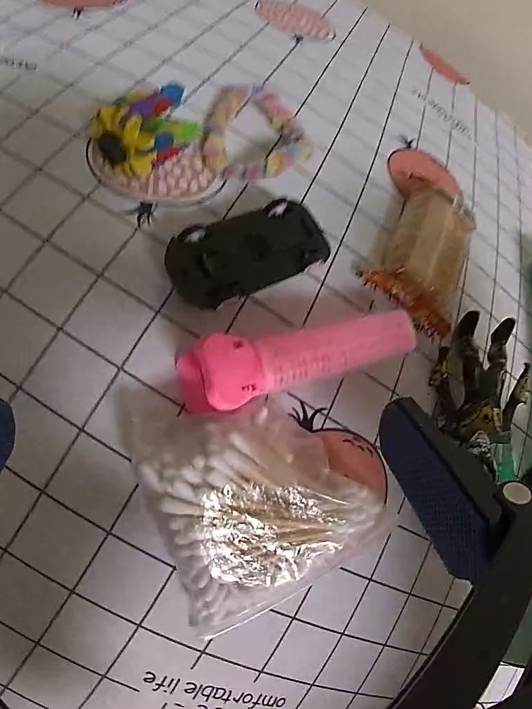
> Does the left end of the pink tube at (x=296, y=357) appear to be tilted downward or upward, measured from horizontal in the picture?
downward
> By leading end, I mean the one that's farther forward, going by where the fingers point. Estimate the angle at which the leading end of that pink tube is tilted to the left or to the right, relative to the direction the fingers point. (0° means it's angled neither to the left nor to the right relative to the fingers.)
to the right by 68°
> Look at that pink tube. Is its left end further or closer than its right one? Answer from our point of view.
closer
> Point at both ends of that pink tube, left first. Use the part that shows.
(x=178, y=383) and (x=413, y=325)
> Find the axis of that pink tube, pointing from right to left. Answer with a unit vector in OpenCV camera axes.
x=-0.85, y=0.18, z=-0.50
